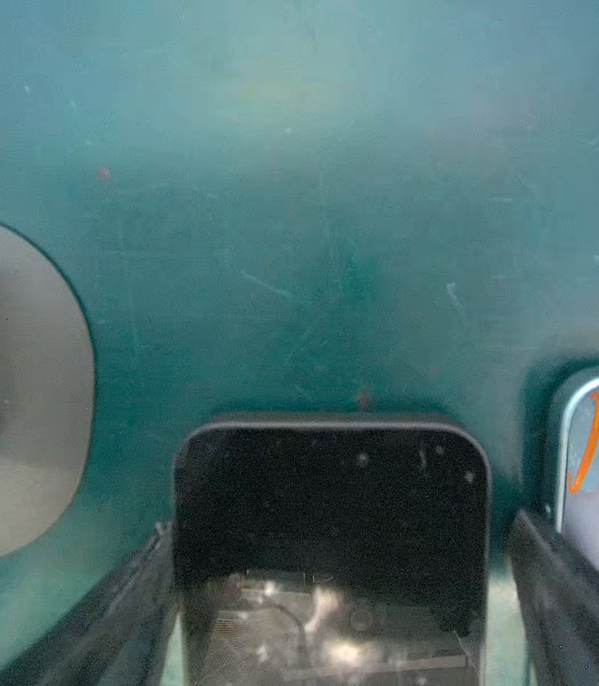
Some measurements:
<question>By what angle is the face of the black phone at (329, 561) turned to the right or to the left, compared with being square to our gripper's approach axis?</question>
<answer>Left by 2°</answer>
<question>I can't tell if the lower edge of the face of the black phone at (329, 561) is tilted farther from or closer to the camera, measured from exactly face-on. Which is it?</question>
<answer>Farther</answer>
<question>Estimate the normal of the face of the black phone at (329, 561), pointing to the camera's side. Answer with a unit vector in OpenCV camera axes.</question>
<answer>[-0.12, 0.16, -0.98]</answer>
